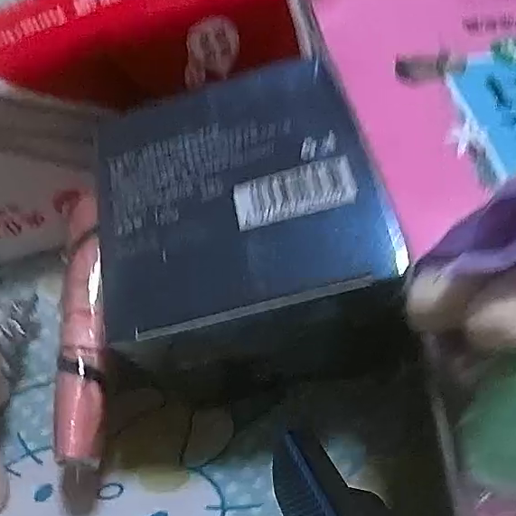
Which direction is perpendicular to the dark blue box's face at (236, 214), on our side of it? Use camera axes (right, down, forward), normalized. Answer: (-0.18, -0.43, -0.88)
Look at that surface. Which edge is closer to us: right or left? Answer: right
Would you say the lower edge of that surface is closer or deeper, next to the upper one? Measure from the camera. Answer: closer
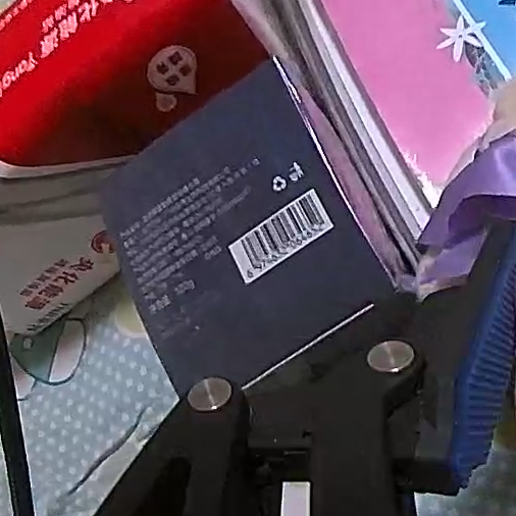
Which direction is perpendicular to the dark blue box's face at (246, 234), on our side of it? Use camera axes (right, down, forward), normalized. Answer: (-0.44, -0.08, -0.89)
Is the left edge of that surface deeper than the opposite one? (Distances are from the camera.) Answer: yes
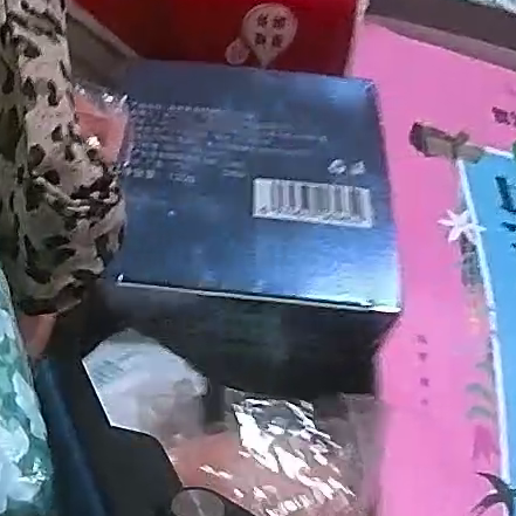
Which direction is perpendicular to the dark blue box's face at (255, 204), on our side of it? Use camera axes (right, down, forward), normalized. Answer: (0.17, -0.54, -0.83)
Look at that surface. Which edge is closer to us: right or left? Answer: left
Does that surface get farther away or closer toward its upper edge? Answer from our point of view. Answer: farther away
